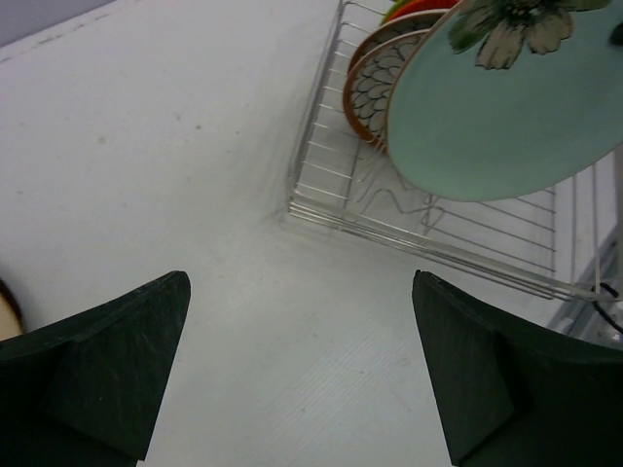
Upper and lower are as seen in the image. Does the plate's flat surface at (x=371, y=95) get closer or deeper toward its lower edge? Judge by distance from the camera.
Deeper.
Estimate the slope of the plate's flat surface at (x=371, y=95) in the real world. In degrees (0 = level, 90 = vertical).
82 degrees.
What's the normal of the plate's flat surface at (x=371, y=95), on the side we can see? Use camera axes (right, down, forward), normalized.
x=-0.05, y=0.89, z=-0.45
